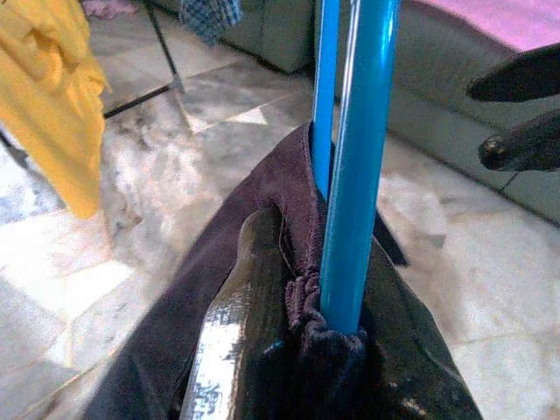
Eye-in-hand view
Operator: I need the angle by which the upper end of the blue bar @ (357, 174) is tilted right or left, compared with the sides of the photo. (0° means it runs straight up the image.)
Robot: 7 degrees right
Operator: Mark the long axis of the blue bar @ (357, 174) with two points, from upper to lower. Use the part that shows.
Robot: (377, 0) and (338, 332)
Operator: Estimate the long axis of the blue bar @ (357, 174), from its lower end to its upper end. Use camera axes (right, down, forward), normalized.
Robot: [0.13, -0.99, 0.03]
